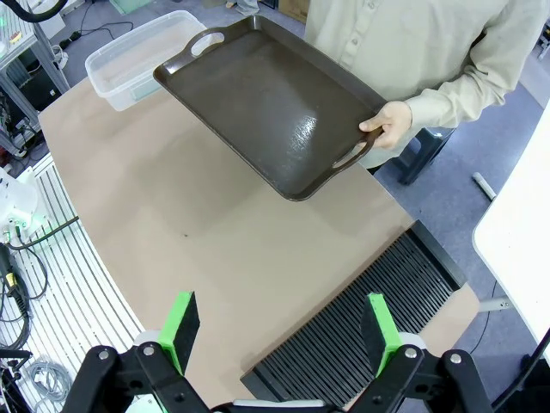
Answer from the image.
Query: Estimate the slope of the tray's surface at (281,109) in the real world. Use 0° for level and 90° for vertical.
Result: 4°
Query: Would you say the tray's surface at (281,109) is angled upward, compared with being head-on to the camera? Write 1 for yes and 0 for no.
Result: 1
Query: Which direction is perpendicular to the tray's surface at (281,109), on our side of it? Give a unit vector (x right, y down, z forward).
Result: [0.09, -0.38, -0.92]
